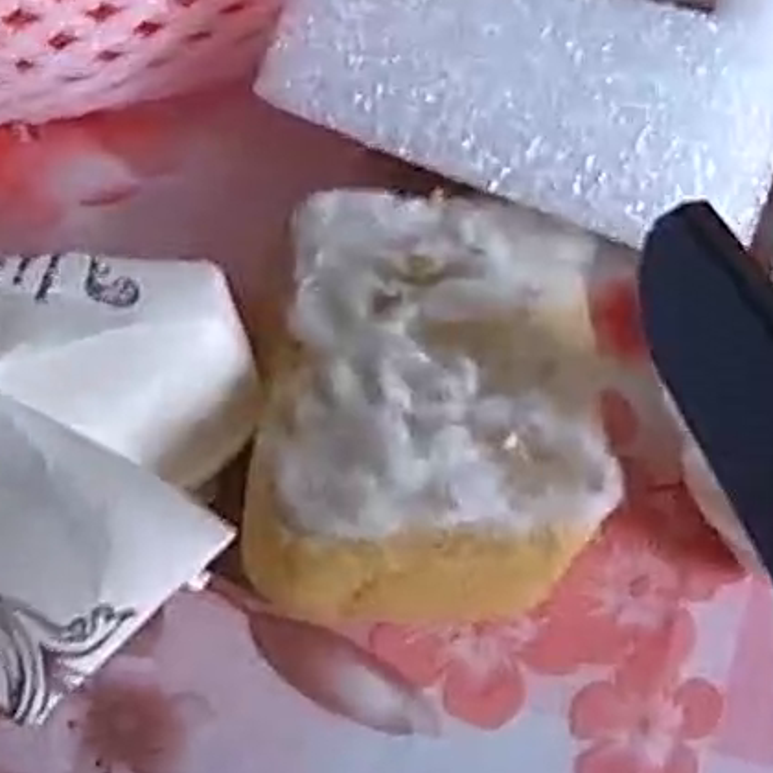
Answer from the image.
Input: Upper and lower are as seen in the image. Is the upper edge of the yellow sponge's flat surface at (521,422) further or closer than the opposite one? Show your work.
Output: Normal (right, down, forward): [0.17, -0.42, -0.89]
Result: further
